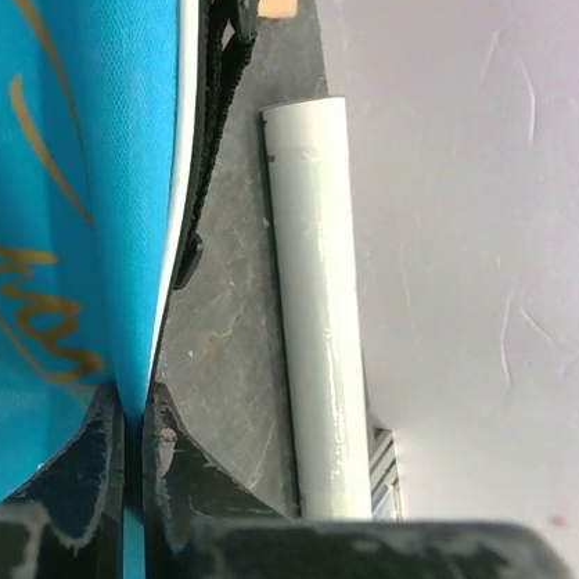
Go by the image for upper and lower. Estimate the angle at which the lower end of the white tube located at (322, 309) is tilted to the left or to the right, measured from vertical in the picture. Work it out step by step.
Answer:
Ends: lower (339, 518); upper (303, 102)
Result: right by 5 degrees
